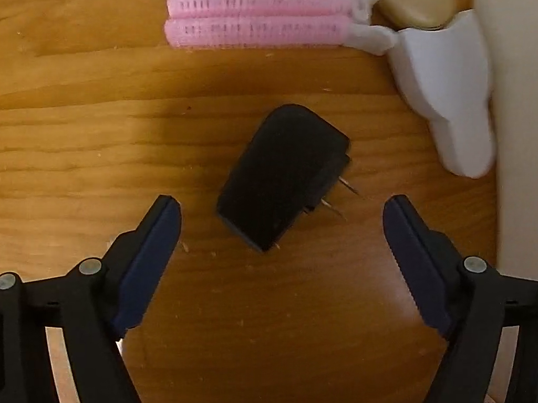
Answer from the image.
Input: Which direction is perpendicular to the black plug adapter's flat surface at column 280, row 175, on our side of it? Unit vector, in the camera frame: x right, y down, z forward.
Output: x=0.05, y=0.12, z=-0.99
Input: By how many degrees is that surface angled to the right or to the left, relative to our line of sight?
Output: 5° to the right
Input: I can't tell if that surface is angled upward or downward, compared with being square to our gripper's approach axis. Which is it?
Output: upward
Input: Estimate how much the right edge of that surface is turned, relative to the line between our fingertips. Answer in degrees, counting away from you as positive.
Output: 4
